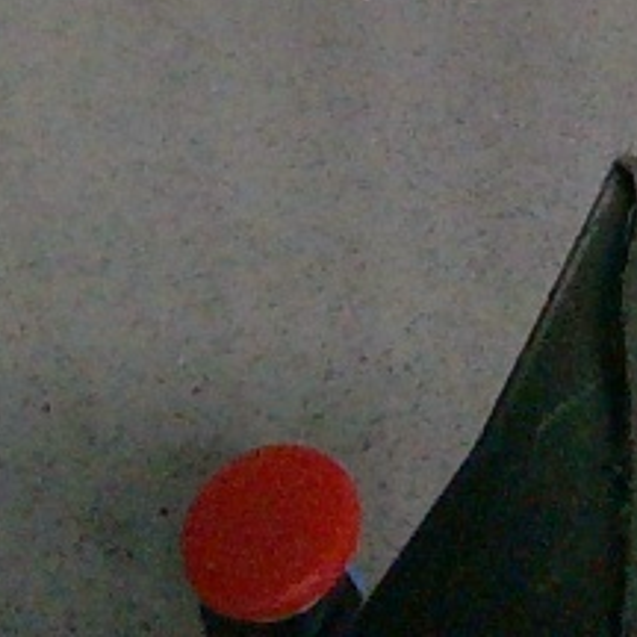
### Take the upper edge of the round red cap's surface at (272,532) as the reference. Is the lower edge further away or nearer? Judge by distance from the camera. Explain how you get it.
Normal (right, down, forward): x=-0.09, y=-0.64, z=-0.76
Result: nearer

